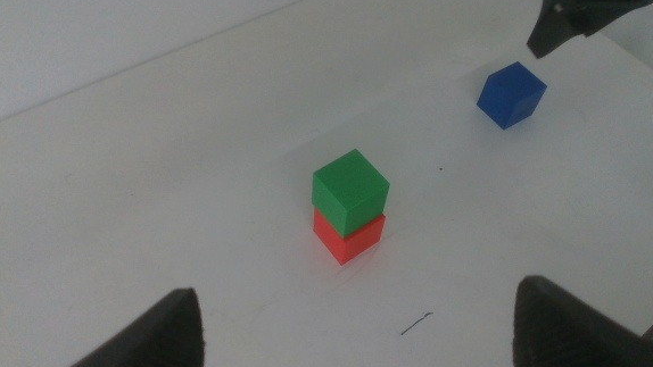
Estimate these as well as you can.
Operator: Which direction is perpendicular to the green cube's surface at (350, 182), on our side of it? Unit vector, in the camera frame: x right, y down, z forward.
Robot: (0.02, -0.49, -0.87)
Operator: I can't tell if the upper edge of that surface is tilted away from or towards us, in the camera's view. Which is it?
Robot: away
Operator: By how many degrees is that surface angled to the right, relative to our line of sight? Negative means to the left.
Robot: 4
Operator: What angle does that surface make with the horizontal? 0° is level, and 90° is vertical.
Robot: 7°
